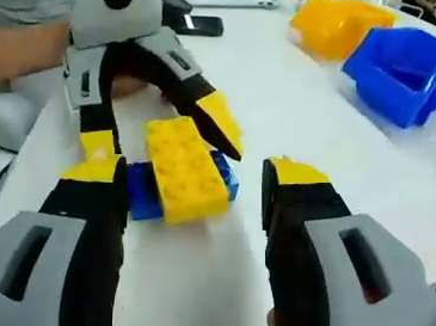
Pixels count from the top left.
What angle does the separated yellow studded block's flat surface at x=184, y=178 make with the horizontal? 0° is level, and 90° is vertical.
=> 7°
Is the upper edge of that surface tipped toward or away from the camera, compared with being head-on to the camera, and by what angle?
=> 31° away
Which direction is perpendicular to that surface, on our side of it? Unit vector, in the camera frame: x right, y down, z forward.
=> [0.04, -0.56, -0.82]
